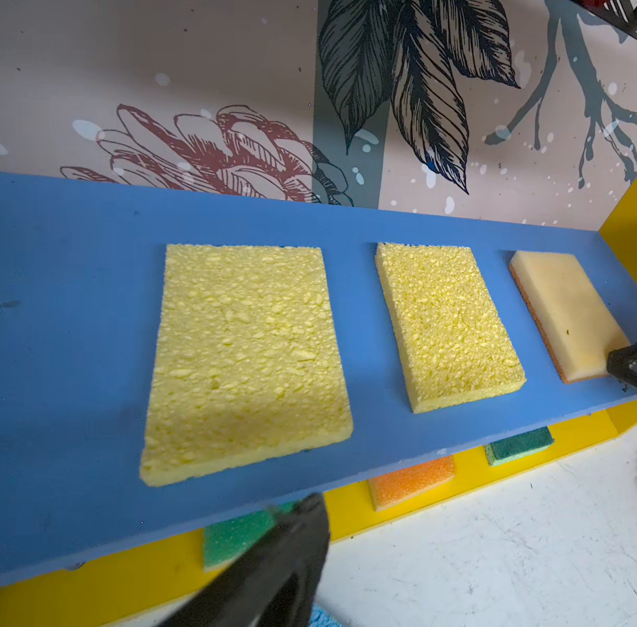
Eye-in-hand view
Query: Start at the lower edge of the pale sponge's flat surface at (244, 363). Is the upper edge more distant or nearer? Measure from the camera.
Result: more distant
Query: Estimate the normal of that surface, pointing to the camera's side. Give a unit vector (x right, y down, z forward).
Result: (0.04, -0.61, -0.79)
